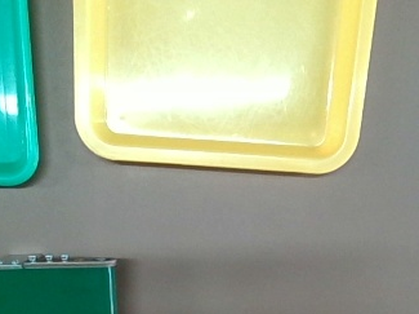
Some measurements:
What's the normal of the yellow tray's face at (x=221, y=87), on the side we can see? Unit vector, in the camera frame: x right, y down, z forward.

[0.02, -0.02, -1.00]

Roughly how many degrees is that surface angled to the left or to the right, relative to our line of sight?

To the right by 3°

